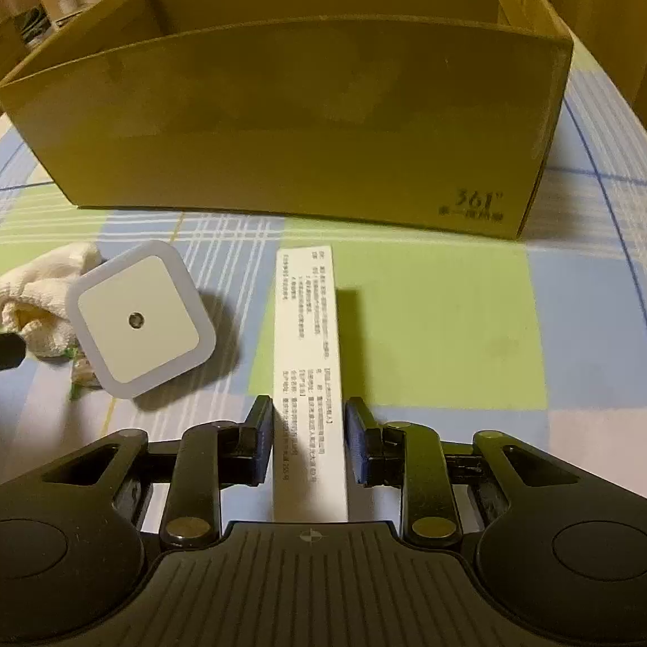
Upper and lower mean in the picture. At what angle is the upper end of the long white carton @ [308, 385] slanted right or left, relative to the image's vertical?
1° left.
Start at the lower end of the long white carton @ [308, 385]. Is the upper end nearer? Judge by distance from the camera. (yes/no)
No.
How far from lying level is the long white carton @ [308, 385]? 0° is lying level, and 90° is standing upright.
3°.
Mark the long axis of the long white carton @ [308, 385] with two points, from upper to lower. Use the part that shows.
[306, 246] and [309, 522]
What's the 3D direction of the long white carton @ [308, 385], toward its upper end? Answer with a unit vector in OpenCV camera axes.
[-0.03, -0.86, 0.51]
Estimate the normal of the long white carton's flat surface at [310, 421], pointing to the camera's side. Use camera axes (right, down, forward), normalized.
[-0.12, -0.52, -0.85]
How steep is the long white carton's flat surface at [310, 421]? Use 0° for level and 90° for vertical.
3°.
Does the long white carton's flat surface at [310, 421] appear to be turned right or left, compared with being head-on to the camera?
Left.
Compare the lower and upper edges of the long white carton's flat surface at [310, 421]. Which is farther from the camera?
Upper.
